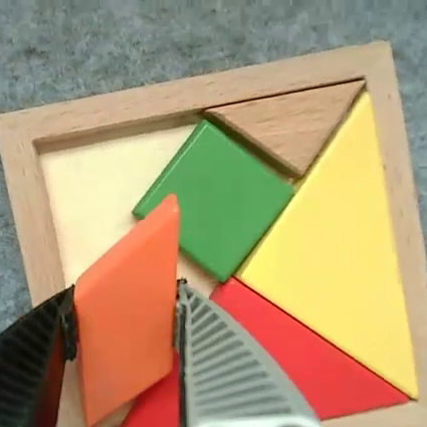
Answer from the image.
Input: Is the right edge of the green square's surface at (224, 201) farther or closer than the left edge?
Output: farther
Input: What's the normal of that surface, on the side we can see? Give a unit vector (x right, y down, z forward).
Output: (0.24, -0.03, -0.97)
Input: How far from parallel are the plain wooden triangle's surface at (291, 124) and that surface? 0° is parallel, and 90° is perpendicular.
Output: 0°
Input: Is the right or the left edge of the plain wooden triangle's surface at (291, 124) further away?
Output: right
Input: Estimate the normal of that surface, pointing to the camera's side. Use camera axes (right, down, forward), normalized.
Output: (0.23, -0.04, -0.97)
